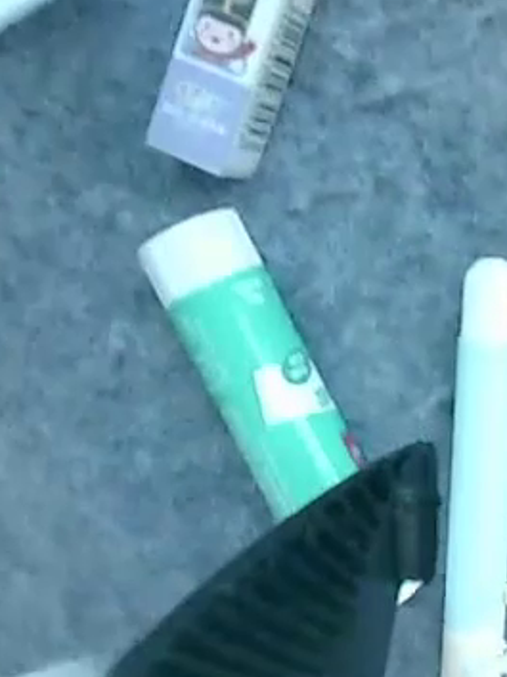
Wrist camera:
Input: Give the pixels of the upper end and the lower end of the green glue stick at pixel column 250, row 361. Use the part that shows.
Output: column 176, row 223 and column 322, row 495
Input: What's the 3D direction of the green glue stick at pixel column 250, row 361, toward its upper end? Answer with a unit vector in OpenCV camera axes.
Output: [-0.46, -0.89, 0.08]
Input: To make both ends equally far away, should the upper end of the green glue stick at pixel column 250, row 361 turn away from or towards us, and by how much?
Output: turn it towards us by 4°
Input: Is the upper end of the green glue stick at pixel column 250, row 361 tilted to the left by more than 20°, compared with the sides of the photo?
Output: yes
